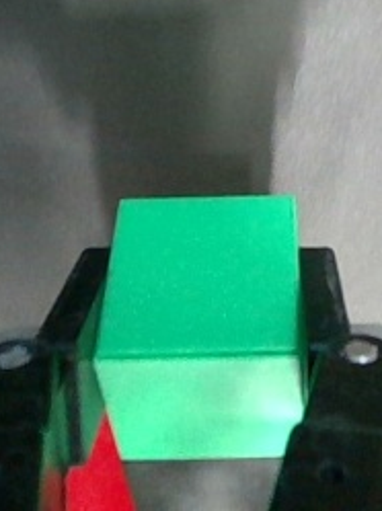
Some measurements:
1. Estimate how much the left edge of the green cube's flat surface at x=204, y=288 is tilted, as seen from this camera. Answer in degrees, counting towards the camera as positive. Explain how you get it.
Normal (right, down, forward): x=-0.07, y=-0.62, z=-0.78
Result: -4
